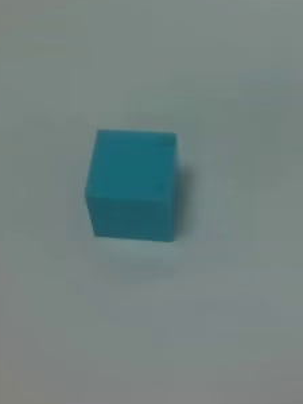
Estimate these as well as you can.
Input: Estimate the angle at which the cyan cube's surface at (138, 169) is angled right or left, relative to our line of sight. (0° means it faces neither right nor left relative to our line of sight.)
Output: Left by 5°.
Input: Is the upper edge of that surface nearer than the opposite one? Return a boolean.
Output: False
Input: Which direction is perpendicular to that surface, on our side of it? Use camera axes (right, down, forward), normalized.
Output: [-0.05, -0.51, -0.86]
